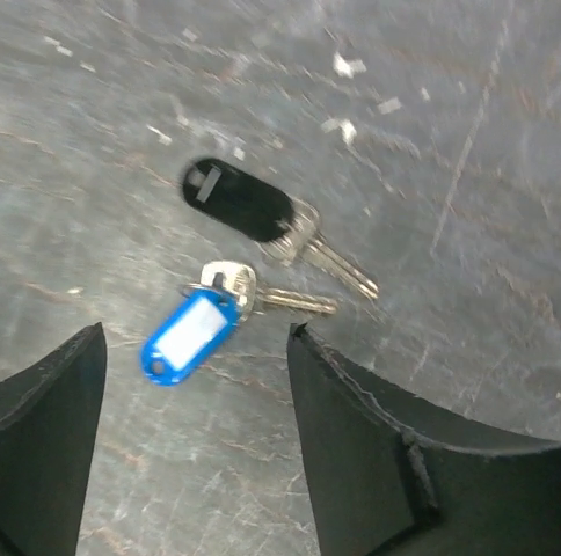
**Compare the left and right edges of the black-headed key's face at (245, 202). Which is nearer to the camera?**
right

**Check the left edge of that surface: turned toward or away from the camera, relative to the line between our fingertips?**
away

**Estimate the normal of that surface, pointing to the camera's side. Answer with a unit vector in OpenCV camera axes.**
(-0.12, 0.02, -0.99)

